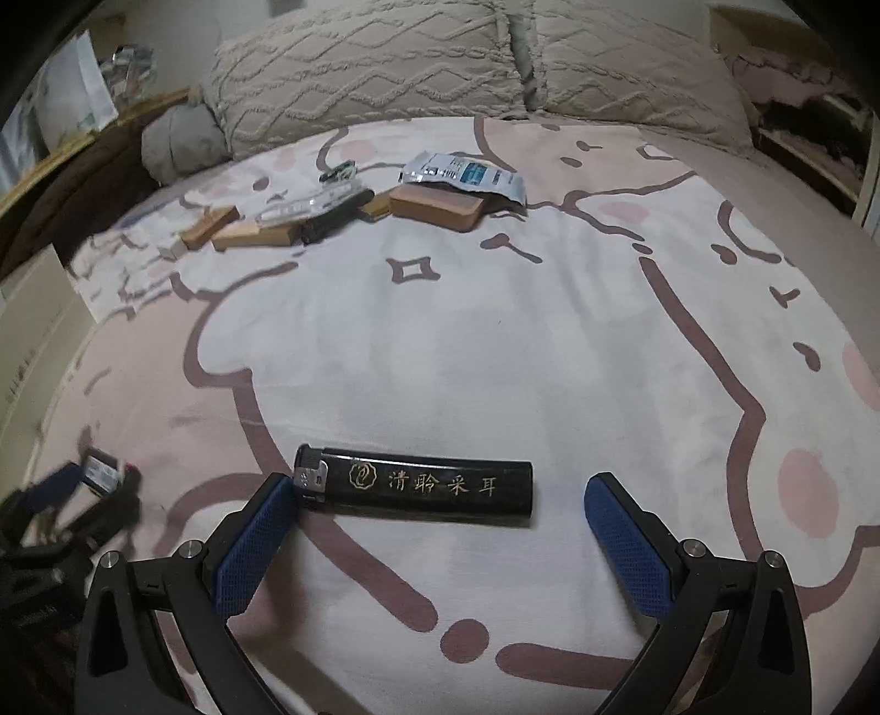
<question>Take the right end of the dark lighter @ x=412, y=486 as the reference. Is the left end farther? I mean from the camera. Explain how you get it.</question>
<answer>Ends: left x=293, y=470; right x=532, y=493
Axis, right to left (right, down, forward): x=-0.99, y=-0.04, z=0.11
Result: yes</answer>
